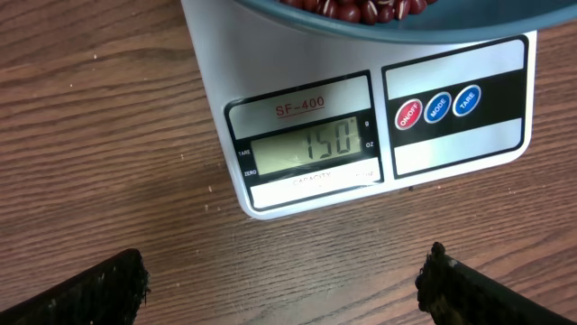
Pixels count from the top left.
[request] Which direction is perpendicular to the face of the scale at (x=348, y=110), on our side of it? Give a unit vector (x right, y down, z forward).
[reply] (0.06, 0.29, -0.95)
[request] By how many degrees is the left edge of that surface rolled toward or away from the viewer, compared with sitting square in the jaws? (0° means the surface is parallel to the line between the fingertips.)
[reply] 4 degrees toward the viewer
